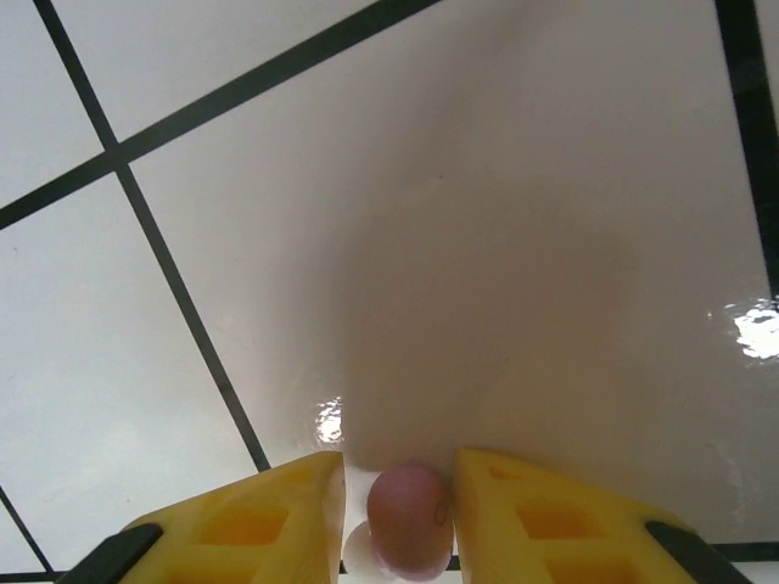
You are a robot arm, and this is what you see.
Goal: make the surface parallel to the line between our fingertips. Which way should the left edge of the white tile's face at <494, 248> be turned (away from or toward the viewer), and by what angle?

turn it toward the viewer by 17°

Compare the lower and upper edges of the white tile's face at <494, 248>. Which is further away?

lower

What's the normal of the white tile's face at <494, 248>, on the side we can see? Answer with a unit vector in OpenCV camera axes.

(-0.30, 0.31, -0.90)

